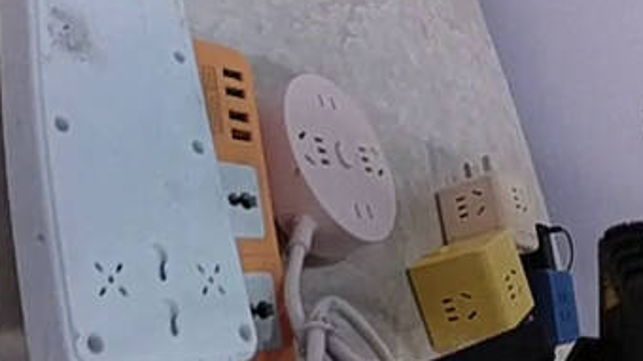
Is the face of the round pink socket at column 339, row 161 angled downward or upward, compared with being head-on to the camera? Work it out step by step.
Normal (right, down, forward): x=0.77, y=-0.39, z=-0.51
Result: up
